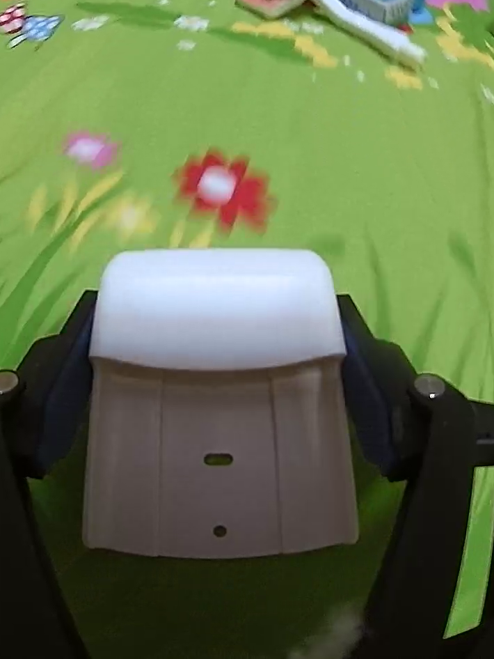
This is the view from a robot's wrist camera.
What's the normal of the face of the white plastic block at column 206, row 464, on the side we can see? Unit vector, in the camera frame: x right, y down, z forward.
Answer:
(0.16, -0.35, -0.93)
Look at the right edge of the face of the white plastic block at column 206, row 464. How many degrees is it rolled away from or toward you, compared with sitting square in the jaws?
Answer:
5° away.
